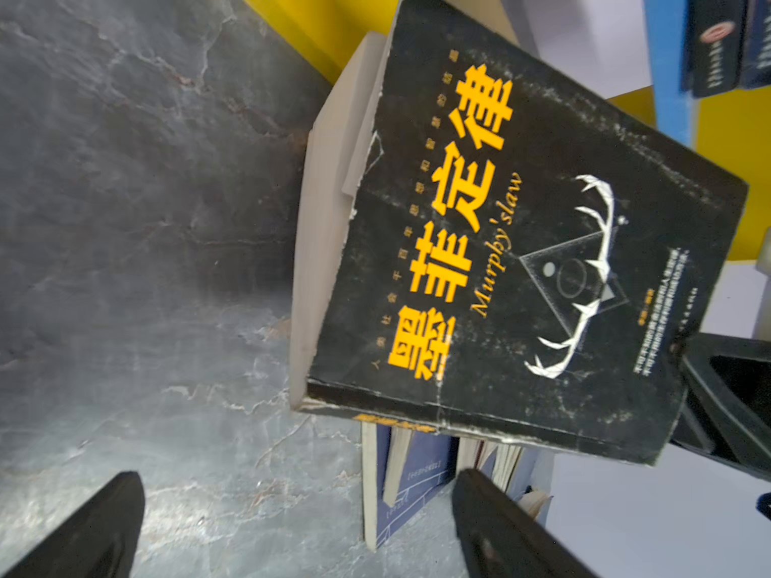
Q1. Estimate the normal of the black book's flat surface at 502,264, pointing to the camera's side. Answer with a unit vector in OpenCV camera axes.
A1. [0.53, 0.06, -0.85]

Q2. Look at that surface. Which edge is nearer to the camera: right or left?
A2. Left.

